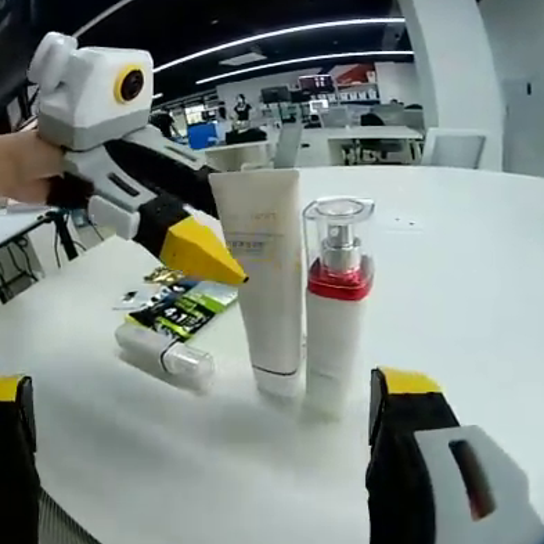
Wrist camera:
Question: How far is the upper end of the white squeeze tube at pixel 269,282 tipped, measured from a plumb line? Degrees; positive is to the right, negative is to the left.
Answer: 0

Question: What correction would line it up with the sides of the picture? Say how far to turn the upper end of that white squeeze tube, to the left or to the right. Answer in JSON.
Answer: {"turn": "right", "degrees": 7}

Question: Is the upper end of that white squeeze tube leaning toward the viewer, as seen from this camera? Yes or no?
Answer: yes

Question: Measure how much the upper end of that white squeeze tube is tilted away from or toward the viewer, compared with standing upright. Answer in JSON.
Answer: {"direction": "away", "degrees": 3}

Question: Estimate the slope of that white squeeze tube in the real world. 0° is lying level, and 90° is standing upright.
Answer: 87 degrees

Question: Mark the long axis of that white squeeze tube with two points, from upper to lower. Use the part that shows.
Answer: 251,167 and 280,397

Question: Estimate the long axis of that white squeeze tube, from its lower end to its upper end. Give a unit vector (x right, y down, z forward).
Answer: (-0.11, -0.88, -0.45)

